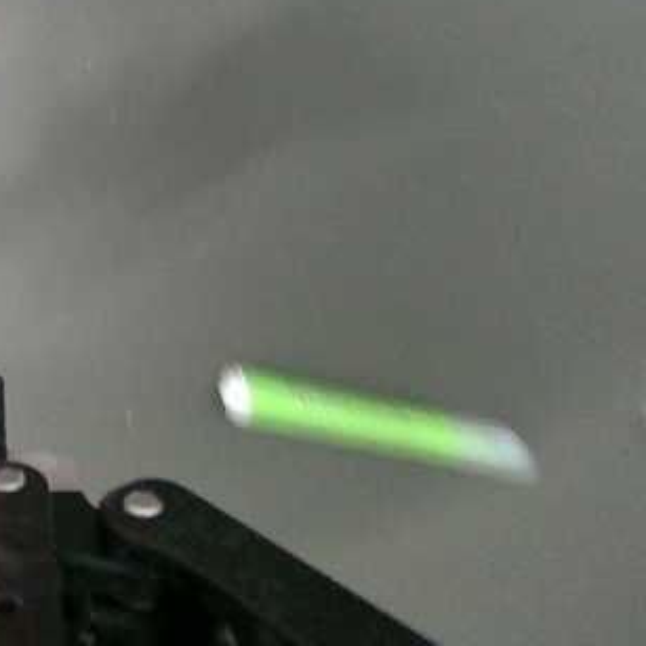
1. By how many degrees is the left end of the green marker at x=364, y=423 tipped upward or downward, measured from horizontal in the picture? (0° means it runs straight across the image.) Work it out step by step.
Ends: left x=216, y=391; right x=538, y=461
Result: 12 degrees up.
